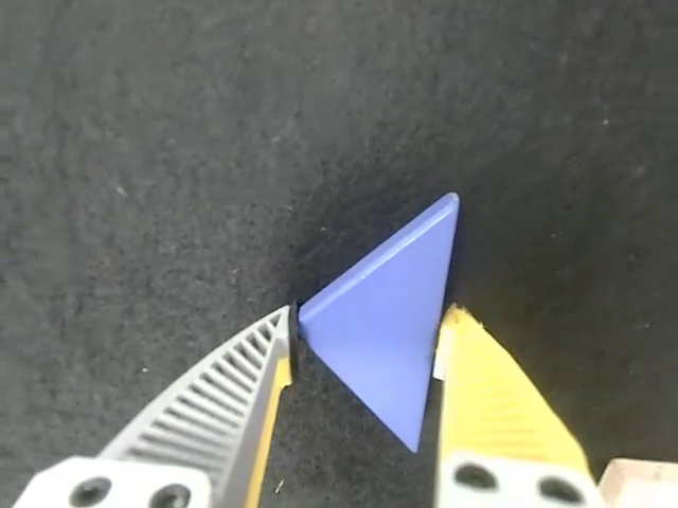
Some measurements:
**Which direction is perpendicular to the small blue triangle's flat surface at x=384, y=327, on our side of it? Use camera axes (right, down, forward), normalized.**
(0.05, 0.37, -0.93)

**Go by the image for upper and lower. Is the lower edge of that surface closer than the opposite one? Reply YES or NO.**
NO

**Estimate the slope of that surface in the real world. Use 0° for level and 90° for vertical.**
2°

